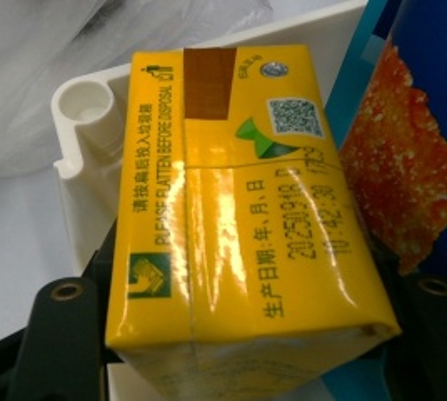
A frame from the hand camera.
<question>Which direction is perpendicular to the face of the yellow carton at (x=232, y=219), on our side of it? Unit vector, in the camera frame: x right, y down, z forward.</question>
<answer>(0.00, -0.48, -0.88)</answer>
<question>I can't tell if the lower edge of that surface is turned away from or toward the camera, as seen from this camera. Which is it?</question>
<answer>toward</answer>
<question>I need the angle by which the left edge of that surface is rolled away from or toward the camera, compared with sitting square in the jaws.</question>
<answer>4° away</answer>
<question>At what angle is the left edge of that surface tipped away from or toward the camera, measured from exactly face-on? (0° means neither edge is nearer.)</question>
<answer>2° toward</answer>
